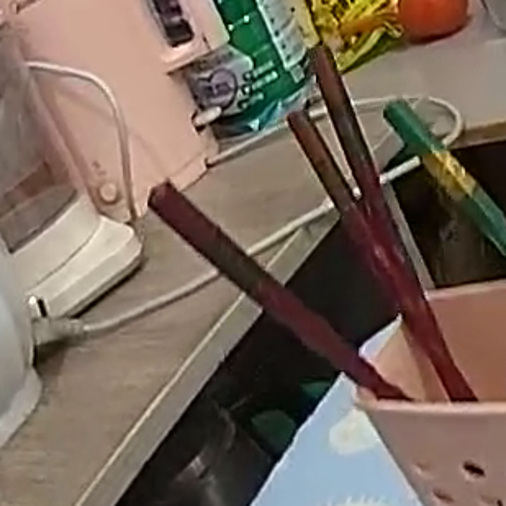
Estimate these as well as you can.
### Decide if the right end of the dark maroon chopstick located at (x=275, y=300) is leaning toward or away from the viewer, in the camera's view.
Away.

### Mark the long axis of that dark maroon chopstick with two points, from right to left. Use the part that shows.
(x=403, y=407) and (x=152, y=189)

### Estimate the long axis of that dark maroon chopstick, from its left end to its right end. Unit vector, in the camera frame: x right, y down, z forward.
x=0.67, y=0.58, z=0.45

